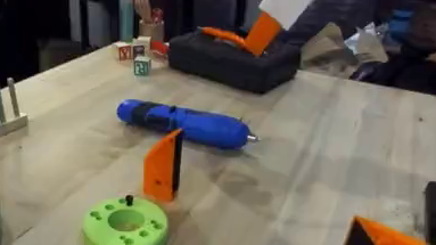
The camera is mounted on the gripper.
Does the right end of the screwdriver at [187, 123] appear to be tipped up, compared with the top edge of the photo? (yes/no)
No.
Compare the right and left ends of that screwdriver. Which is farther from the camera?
The left end.
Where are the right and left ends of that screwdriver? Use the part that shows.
[257, 140] and [118, 107]
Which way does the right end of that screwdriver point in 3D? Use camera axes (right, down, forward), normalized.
(0.92, 0.22, -0.31)
